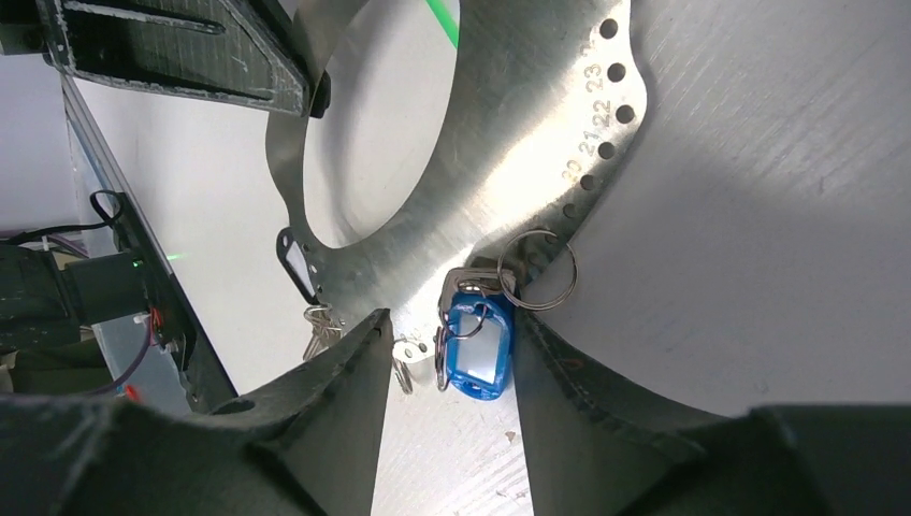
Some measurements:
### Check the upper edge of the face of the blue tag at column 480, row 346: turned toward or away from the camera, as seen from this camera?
toward the camera

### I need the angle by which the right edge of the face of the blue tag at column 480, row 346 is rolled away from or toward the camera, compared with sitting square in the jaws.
27° toward the camera

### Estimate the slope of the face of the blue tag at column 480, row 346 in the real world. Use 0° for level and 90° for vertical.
15°

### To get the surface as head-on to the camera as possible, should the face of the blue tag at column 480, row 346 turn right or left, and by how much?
turn it 27° right

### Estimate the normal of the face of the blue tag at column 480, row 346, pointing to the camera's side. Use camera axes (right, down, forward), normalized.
x=-0.46, y=0.25, z=-0.85

